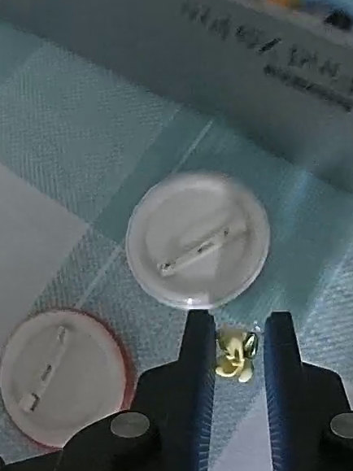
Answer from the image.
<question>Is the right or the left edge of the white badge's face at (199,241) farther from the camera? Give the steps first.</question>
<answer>Normal (right, down, forward): [-0.20, -0.34, -0.92]
Result: Left.</answer>
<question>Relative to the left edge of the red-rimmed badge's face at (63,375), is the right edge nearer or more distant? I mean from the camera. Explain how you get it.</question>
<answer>Normal (right, down, forward): [-0.18, -0.33, -0.93]
Result: Nearer.</answer>
